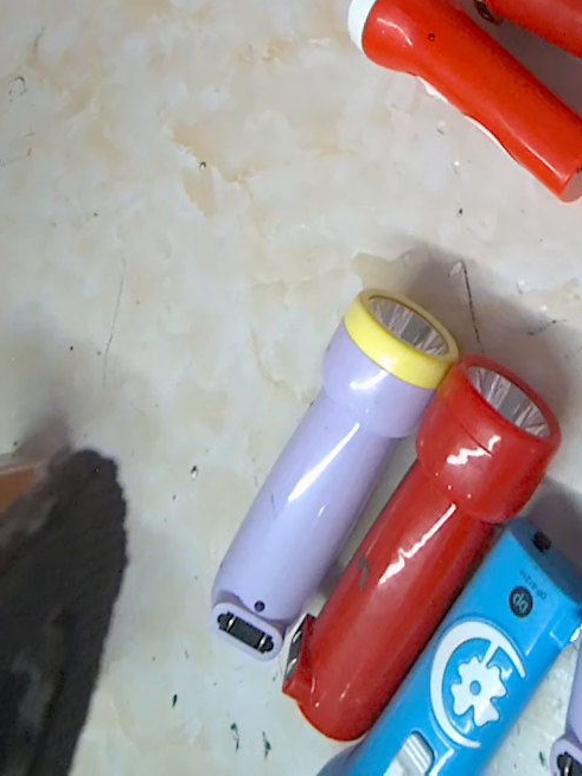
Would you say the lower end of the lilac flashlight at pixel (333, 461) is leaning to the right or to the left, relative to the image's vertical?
left
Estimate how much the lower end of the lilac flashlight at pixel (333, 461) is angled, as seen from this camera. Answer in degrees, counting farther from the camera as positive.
31
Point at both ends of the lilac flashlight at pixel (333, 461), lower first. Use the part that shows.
(228, 646) and (419, 308)
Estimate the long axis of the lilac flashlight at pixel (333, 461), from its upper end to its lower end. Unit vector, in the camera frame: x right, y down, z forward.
[-0.45, 0.76, 0.47]
